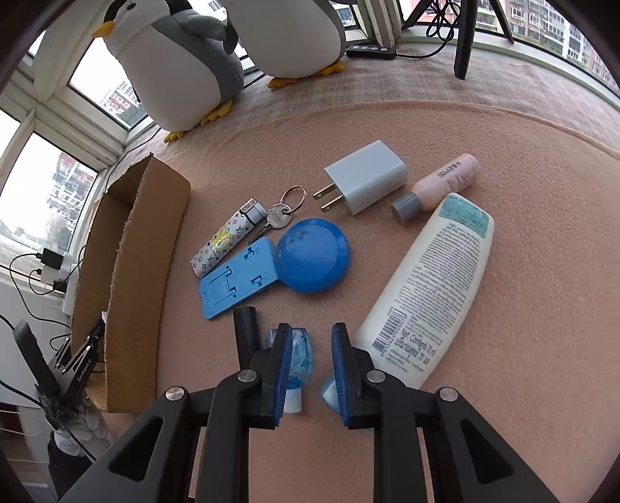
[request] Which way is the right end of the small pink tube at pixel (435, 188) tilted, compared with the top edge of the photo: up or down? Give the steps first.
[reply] Ends: right (476, 160); left (394, 216)
Result: up
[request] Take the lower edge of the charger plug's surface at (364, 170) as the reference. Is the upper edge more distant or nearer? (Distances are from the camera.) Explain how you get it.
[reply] Normal (right, down, forward): (-0.33, -0.32, -0.89)
Result: more distant
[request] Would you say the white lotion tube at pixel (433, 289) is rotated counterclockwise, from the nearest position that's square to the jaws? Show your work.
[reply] Ends: upper (473, 202); lower (381, 371)
Axis, lower to upper (right, down, forward): (0.56, -0.82, 0.11)
Fingers: (0.00, -0.19, 0.98)
Result: no
